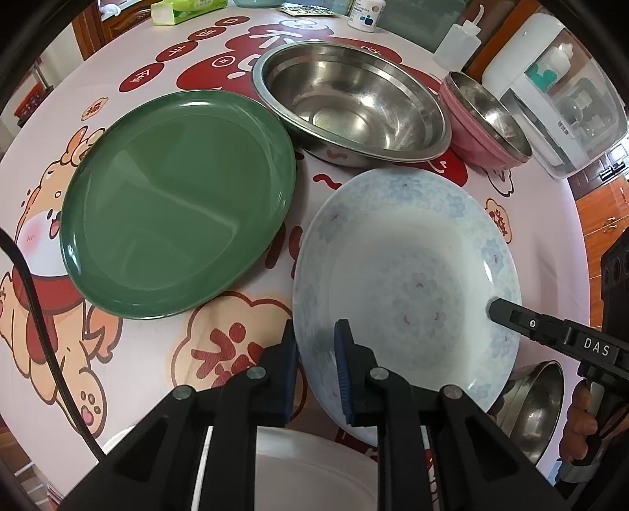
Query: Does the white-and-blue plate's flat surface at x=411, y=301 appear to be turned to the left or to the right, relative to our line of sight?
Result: To the right.
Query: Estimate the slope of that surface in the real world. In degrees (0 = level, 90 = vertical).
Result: 3 degrees.
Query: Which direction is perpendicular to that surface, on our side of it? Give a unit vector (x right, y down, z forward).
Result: x=0.18, y=-0.26, z=-0.95
